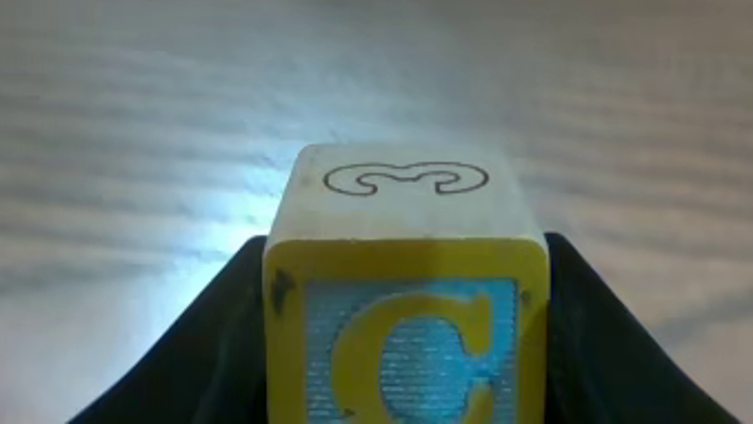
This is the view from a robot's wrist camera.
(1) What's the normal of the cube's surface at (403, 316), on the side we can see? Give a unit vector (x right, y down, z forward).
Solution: [-0.02, 0.36, -0.93]
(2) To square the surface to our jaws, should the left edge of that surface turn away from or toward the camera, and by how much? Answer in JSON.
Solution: {"turn": "none", "degrees": 0}
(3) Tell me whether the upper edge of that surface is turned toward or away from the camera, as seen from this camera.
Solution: toward
